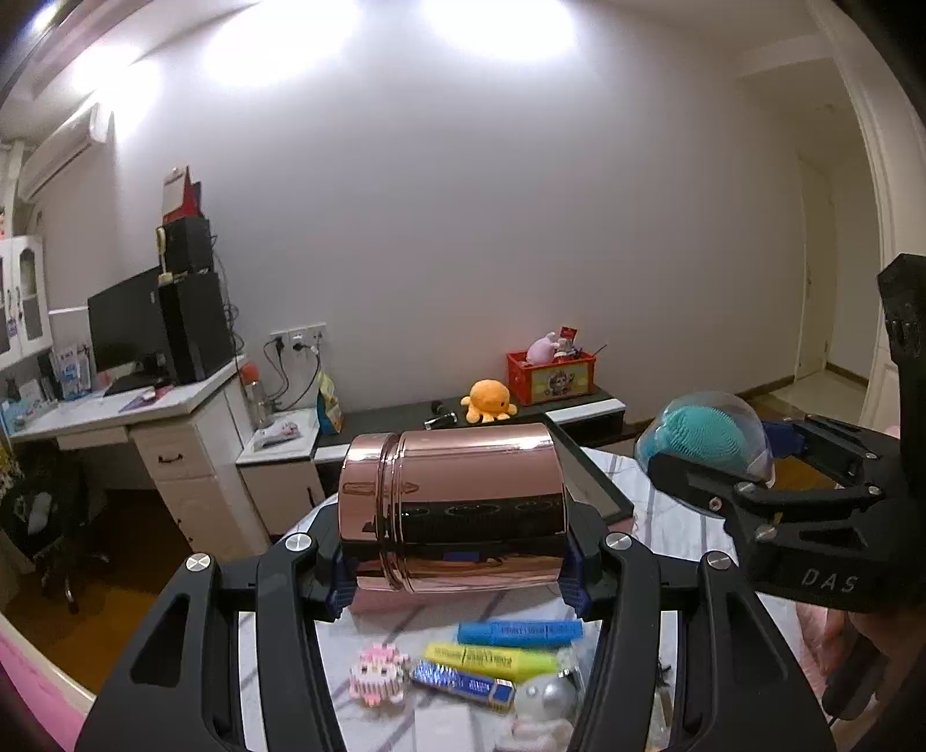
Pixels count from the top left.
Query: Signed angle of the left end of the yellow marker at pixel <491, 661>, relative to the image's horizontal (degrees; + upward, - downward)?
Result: 8
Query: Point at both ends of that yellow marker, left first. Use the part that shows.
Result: <425, 649> and <559, 667>
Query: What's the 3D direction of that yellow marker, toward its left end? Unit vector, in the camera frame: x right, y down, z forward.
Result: x=-0.96, y=0.00, z=0.27
